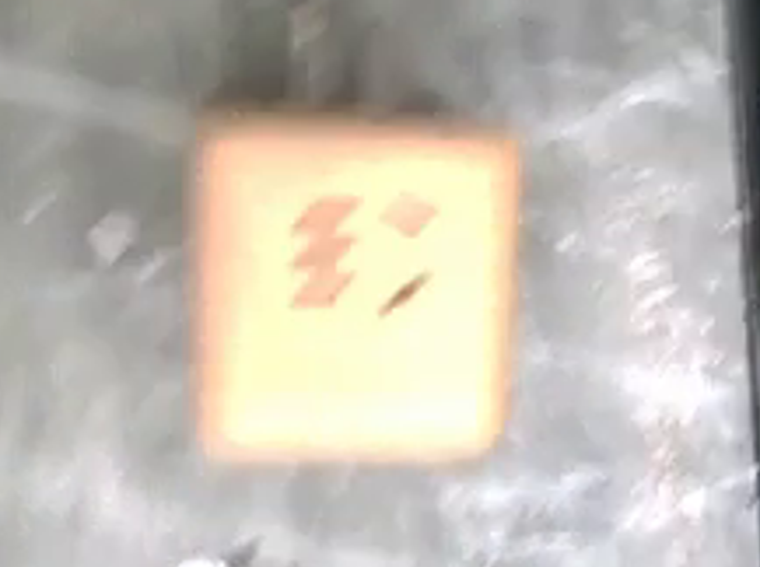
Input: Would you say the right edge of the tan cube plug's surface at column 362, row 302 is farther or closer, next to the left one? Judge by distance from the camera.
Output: farther
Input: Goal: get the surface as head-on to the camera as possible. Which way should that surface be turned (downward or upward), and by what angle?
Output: turn it up by 11 degrees
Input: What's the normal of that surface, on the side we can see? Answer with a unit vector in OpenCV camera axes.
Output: [0.17, 0.18, -0.97]
